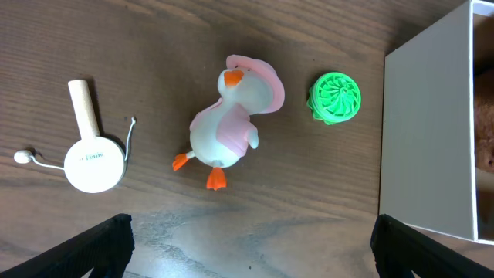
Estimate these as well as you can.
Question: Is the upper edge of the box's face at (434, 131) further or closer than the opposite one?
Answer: further

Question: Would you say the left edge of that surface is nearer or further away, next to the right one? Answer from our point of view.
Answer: further away

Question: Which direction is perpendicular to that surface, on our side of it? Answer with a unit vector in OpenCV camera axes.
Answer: x=-0.99, y=-0.15, z=-0.06

